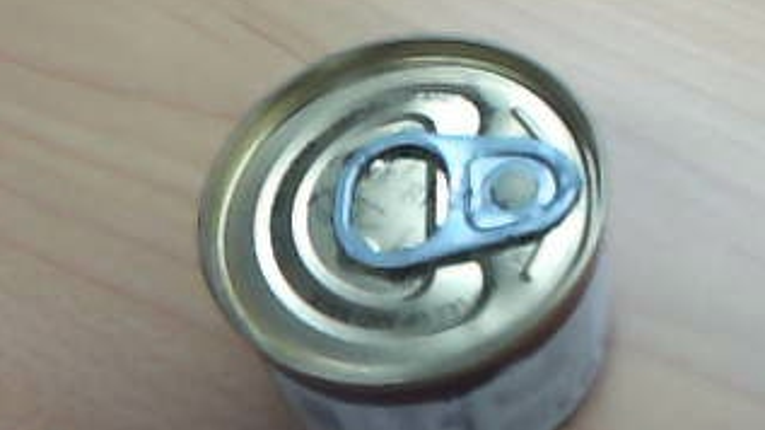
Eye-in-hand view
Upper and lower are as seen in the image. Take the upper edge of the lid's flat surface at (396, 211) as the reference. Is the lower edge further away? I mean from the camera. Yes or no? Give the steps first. Normal (right, down, forward): x=-0.18, y=-0.51, z=-0.84
Result: no
